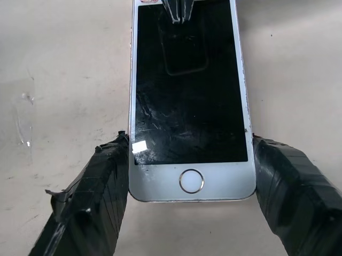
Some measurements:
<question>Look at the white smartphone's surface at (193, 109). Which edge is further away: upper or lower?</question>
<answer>the upper edge</answer>
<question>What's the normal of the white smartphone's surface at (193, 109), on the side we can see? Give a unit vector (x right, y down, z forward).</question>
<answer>(-0.09, -0.24, -0.97)</answer>
